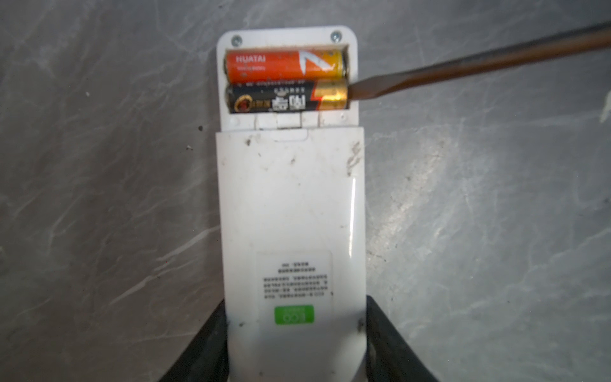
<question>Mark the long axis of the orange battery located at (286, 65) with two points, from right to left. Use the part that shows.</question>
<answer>(347, 62) and (225, 69)</answer>
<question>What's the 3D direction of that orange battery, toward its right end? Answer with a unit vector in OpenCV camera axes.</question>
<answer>x=1.00, y=-0.06, z=0.04</answer>
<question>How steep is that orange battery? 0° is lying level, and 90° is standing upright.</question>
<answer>5°</answer>
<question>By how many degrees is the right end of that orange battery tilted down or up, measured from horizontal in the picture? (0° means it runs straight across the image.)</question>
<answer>3° up</answer>
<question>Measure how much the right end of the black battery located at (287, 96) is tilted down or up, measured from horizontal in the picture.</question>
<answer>4° up</answer>
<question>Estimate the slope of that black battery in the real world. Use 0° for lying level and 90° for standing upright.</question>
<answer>3°</answer>
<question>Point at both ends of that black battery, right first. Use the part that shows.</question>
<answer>(347, 93) and (226, 100)</answer>
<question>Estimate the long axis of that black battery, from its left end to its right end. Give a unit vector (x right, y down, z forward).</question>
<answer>x=1.00, y=-0.05, z=0.02</answer>
